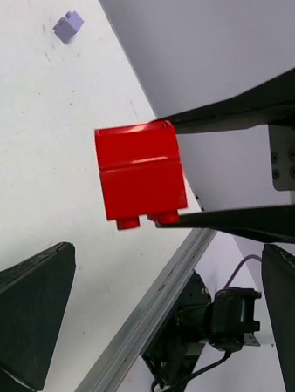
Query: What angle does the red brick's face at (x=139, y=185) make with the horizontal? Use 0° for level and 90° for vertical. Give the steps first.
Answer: Normal (right, down, forward): x=0.10, y=0.00, z=-0.99
Up: x=0.75, y=-0.24, z=-0.61
Result: 47°
